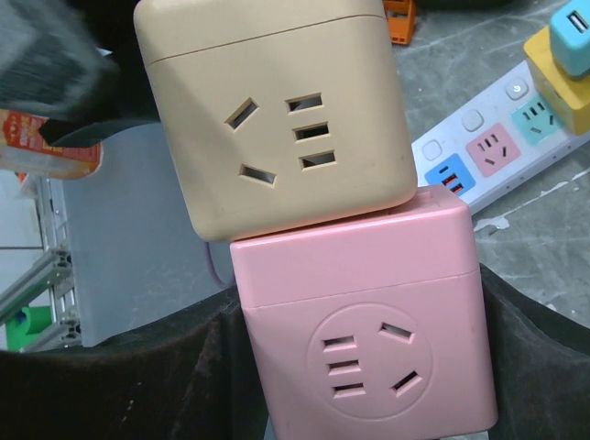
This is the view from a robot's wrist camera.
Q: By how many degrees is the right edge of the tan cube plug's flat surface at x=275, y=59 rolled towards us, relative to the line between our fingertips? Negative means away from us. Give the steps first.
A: Normal (right, down, forward): x=-0.23, y=0.16, z=-0.96
Line between the fingertips: x=0.97, y=0.00, z=-0.25
Result: -1
